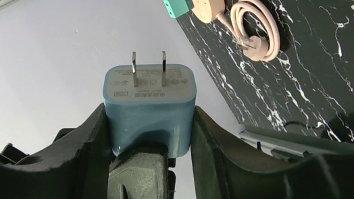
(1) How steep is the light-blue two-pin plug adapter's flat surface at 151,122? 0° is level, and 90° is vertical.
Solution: 70°.
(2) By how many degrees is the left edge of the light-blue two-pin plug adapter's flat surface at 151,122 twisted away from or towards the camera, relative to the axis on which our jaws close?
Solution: Towards the camera by 1°.
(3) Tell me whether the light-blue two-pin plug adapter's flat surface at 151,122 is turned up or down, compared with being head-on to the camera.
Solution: Down.
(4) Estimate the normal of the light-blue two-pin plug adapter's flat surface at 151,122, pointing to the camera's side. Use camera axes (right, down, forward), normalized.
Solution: (0.09, 0.65, -0.75)
